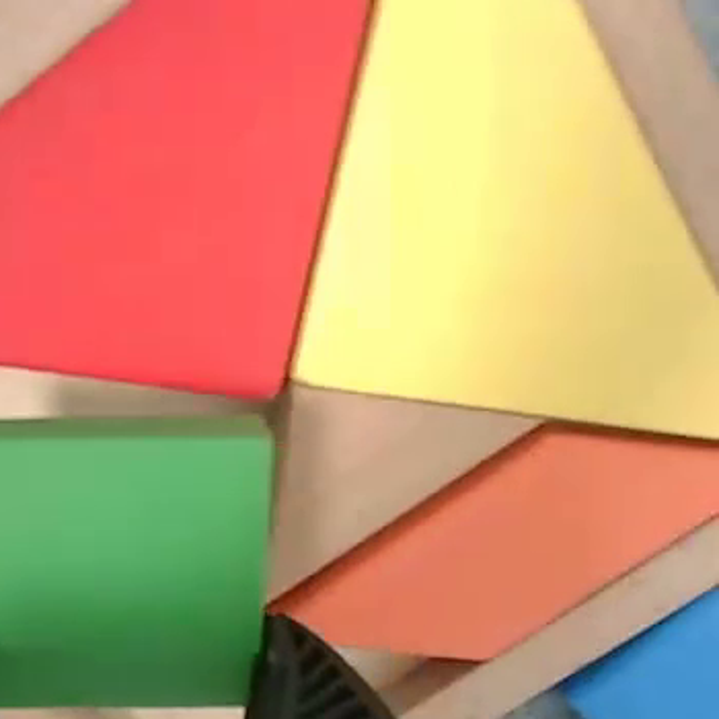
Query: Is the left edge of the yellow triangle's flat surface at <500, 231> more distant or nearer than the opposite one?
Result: Nearer
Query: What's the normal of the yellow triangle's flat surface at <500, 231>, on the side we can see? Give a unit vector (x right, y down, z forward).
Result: [0.32, 0.19, -0.93]
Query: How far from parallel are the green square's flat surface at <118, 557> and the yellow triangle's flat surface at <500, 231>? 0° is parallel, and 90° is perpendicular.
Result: 5°
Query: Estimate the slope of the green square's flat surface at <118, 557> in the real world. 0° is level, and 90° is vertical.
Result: 5°
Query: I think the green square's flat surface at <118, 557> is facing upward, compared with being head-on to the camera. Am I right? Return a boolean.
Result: False
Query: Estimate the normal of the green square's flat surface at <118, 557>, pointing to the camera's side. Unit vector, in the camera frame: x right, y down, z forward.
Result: [0.25, 0.24, -0.94]
